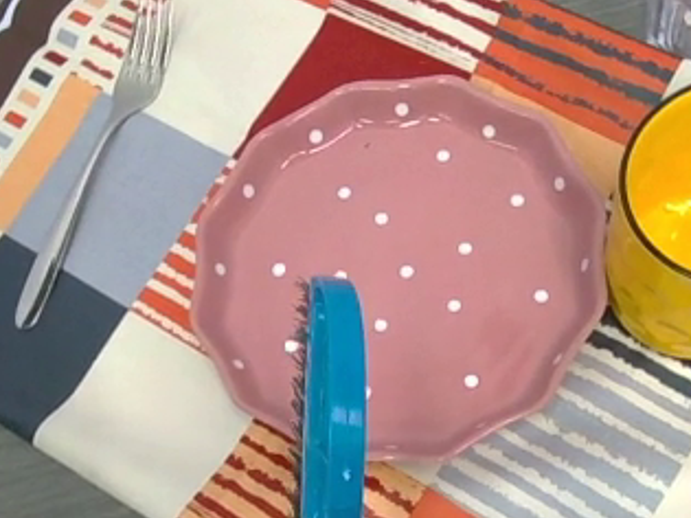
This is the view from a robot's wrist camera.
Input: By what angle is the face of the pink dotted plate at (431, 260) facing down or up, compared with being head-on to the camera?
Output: 27 degrees up.
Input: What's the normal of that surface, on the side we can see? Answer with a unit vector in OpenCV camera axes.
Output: [-0.17, -0.45, -0.88]
